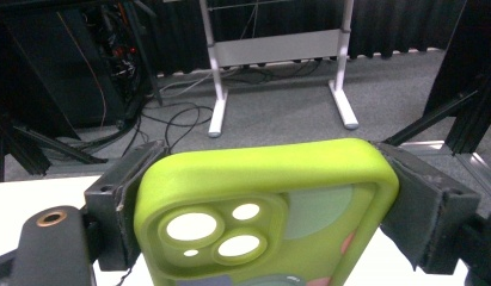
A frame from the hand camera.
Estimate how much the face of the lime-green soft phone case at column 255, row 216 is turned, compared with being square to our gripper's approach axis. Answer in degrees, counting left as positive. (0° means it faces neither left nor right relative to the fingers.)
-9
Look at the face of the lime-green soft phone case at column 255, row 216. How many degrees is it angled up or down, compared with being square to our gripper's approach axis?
16 deg down
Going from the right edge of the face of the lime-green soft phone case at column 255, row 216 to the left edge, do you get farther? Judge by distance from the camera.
No
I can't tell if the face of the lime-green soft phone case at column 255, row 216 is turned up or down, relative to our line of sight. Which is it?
Down
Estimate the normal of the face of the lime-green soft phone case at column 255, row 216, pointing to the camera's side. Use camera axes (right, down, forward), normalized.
(0.18, 0.55, -0.81)
